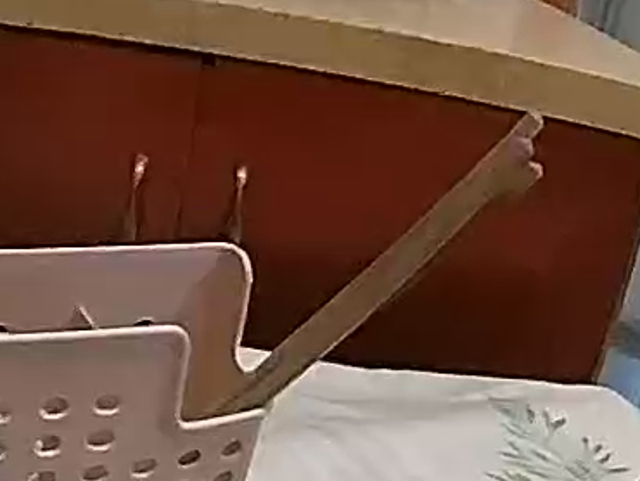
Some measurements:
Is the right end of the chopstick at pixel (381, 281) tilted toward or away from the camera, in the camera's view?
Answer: toward
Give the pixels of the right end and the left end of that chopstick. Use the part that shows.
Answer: (546, 126) and (206, 429)
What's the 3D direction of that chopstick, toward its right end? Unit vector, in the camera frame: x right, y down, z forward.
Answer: x=0.70, y=-0.63, z=-0.34
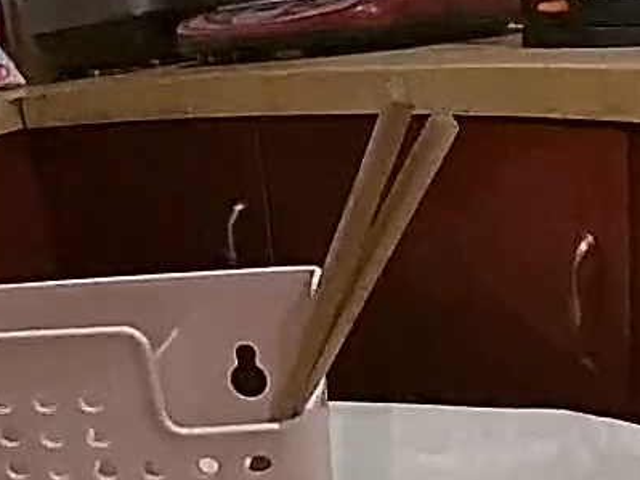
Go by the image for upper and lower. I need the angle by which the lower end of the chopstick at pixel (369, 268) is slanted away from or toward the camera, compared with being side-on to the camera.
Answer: 40° away
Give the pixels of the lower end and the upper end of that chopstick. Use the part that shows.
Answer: (290, 423) and (446, 114)
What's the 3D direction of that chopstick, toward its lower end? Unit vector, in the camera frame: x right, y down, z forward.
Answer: x=-0.32, y=0.72, z=0.62
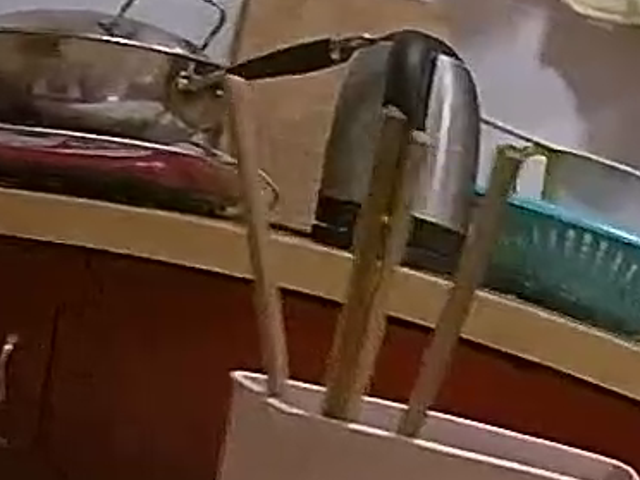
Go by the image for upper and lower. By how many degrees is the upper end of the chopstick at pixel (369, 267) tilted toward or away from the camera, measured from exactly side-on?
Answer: 19° toward
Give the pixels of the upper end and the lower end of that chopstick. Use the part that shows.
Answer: (395, 114) and (337, 420)
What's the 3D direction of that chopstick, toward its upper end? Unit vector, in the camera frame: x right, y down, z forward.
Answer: x=0.18, y=-0.93, z=-0.31
